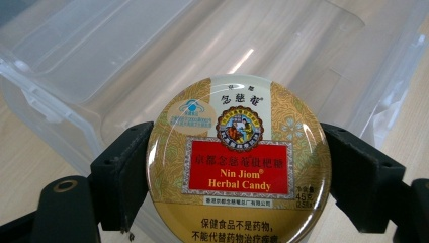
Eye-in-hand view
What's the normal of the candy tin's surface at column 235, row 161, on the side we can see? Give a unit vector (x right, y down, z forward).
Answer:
(-0.01, -0.22, -0.98)
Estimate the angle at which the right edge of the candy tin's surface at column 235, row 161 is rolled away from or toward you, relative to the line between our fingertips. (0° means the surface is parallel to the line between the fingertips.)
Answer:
0°
